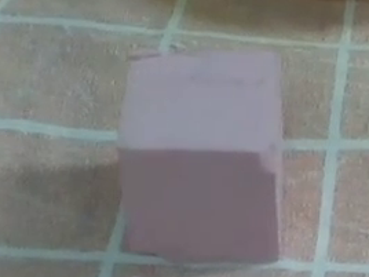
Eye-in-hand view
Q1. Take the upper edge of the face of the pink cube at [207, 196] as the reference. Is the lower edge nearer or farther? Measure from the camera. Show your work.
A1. Normal (right, down, forward): (-0.15, 0.68, -0.72)
Result: Farther.

